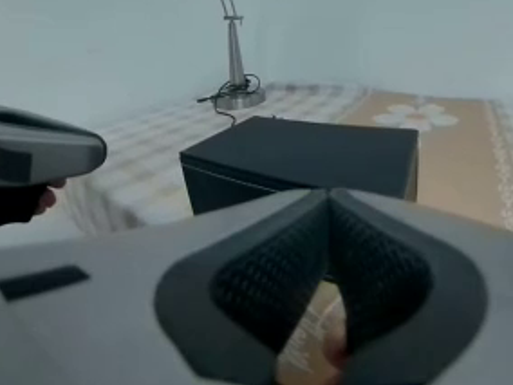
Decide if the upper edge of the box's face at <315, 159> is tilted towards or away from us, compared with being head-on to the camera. Away.
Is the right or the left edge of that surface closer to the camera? Right.
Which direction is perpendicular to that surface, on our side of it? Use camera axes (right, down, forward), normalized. x=-0.14, y=-0.83, z=-0.54
